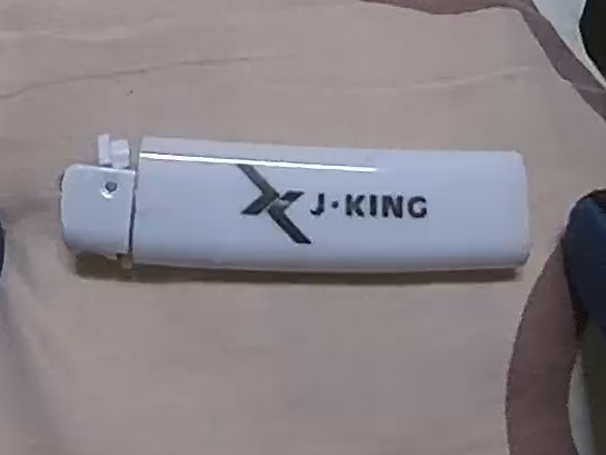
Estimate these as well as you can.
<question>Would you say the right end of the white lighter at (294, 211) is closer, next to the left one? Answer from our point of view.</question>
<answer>no</answer>
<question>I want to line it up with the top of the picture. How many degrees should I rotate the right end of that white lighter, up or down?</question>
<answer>0°</answer>
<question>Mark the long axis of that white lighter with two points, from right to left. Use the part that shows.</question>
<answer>(528, 204) and (60, 202)</answer>
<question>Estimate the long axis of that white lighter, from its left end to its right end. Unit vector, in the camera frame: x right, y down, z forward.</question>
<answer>[0.99, 0.00, 0.16]</answer>
